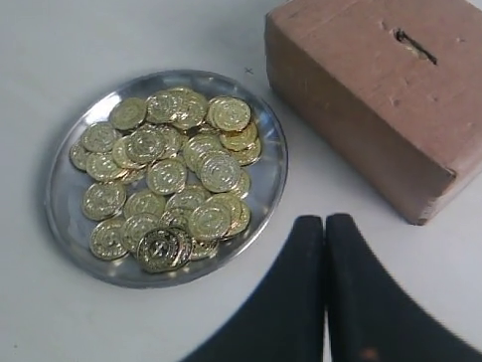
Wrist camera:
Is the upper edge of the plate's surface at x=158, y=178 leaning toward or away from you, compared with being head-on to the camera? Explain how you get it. Normal (right, down, forward): x=-0.16, y=-0.38, z=-0.91
Result: Away.
